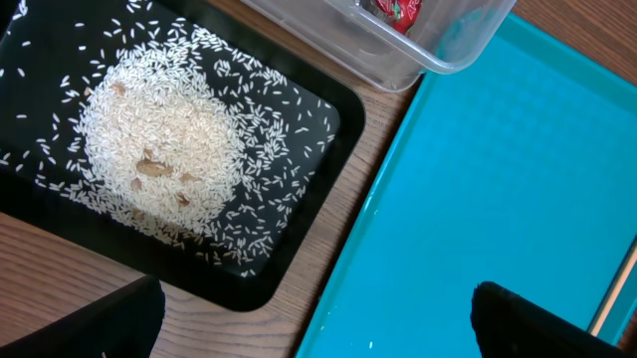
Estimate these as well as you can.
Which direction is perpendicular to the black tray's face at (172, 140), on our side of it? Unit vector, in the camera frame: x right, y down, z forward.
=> x=0.14, y=0.12, z=-0.98
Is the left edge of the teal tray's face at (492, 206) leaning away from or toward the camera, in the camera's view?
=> Toward the camera
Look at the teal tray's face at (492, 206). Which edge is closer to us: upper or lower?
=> The upper edge
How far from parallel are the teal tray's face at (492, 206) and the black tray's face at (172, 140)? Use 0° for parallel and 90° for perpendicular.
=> 1 degree
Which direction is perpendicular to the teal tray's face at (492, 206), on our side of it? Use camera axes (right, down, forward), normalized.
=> x=0.13, y=0.12, z=-0.98
